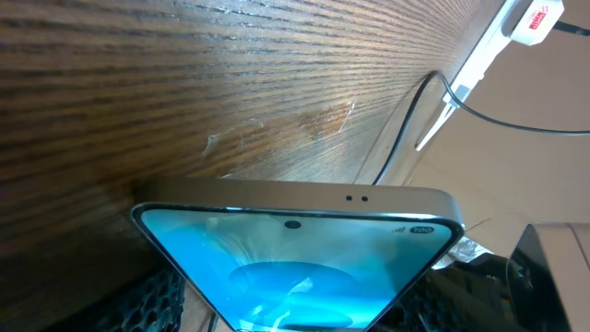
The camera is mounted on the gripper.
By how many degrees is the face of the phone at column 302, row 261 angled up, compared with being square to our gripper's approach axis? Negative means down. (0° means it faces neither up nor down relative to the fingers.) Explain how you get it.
Normal (right, down, forward): [-0.05, 0.76, -0.65]
Fingers: [0.01, -0.44, 0.90]
Result: -24

